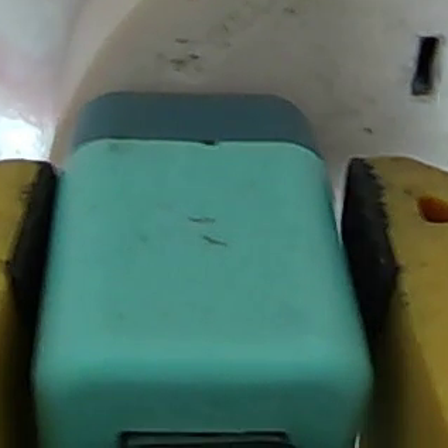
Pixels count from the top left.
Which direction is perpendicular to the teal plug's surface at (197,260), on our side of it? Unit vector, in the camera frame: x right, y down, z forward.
(0.03, -0.79, -0.61)
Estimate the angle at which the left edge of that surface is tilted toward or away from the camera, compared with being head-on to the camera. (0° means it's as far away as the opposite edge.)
2° toward the camera
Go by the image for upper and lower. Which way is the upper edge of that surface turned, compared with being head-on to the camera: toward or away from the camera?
away from the camera
